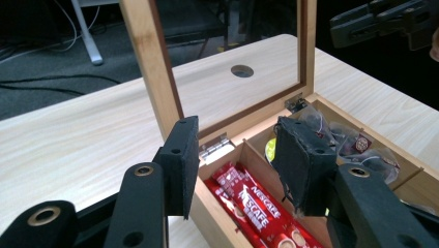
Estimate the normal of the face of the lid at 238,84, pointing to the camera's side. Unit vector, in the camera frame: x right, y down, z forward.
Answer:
x=0.59, y=0.20, z=-0.78
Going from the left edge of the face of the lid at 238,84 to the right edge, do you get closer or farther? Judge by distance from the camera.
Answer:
Farther
